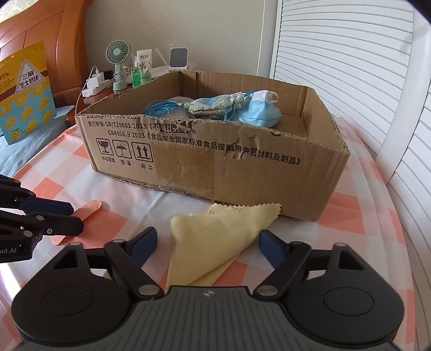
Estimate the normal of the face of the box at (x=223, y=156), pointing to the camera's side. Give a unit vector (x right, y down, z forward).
(-0.28, 0.60, -0.75)
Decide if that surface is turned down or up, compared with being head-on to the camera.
Down
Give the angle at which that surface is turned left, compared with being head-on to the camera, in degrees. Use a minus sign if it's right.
17
